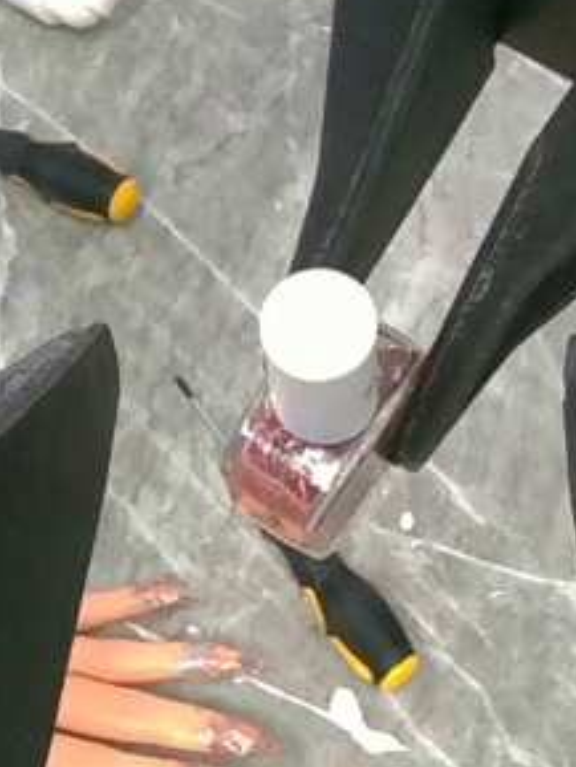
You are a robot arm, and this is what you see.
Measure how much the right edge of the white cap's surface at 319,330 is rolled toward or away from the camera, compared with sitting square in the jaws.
1° away
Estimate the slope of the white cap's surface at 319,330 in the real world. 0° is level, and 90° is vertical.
16°
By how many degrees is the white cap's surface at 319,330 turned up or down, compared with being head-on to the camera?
17° up
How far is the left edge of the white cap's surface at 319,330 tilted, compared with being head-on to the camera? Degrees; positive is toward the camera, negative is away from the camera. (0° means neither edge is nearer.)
-2
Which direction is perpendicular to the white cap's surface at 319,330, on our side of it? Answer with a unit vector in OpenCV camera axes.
(-0.06, -0.25, -0.97)
